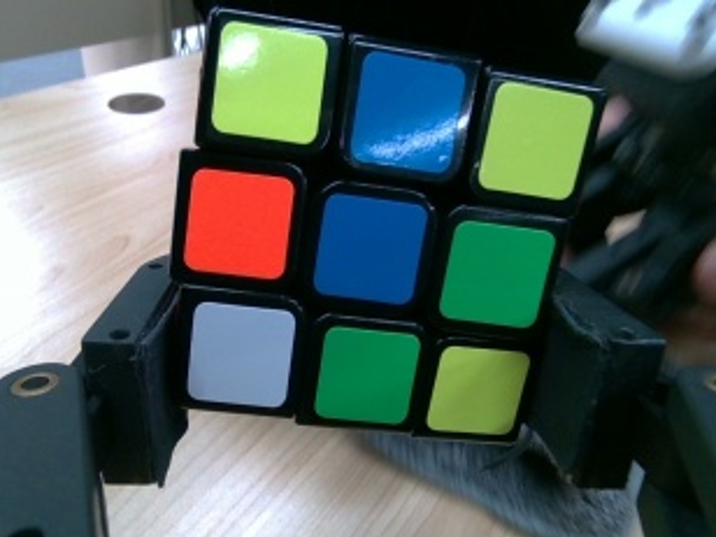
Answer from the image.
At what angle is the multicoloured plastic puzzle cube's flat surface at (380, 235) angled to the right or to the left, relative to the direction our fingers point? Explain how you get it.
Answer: Normal (right, down, forward): x=0.13, y=0.21, z=-0.97
Fingers: x=-0.12, y=-0.30, z=0.95
Result: 0°
